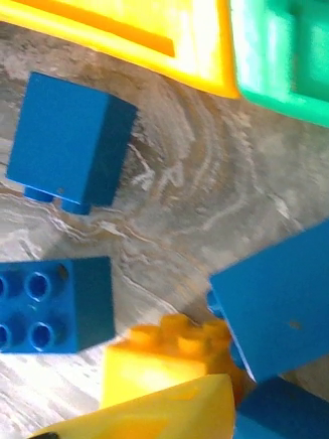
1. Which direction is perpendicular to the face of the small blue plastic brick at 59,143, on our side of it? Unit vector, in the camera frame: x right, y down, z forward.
[-0.52, -0.03, -0.86]
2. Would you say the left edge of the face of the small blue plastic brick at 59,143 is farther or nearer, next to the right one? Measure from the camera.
farther
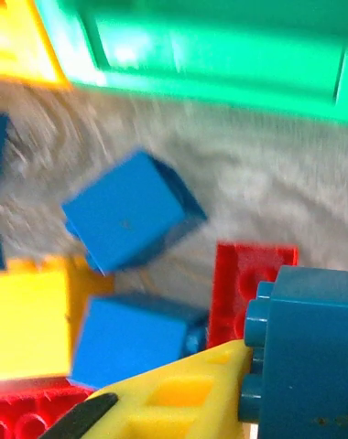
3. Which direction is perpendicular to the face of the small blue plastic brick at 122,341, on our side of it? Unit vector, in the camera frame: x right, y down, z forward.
[-0.38, -0.08, -0.92]
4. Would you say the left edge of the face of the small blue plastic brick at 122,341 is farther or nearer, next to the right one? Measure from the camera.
farther
